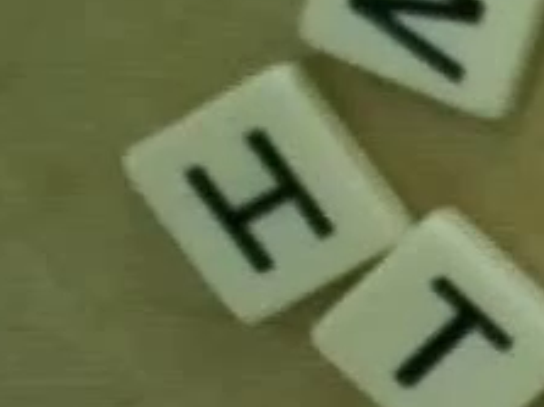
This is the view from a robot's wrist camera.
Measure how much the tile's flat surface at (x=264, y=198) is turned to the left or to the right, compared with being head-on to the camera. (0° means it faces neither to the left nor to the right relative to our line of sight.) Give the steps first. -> Normal (right, down, forward): x=-0.48, y=0.25, z=-0.84
Result: To the left by 30 degrees
